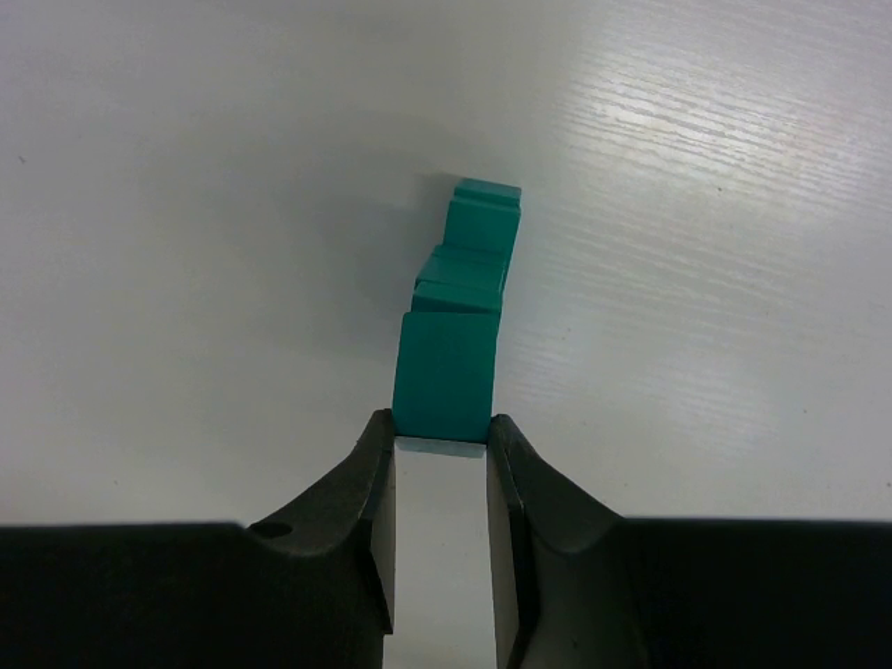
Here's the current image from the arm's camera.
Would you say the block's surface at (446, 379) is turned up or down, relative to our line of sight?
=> up
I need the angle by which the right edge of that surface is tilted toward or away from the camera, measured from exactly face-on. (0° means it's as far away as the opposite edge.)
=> toward by 2 degrees
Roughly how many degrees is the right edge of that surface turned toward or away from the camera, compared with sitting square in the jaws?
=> toward by 1 degree
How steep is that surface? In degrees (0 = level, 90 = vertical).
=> 42 degrees
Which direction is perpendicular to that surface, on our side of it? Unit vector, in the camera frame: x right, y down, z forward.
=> [-0.03, -0.31, -0.95]
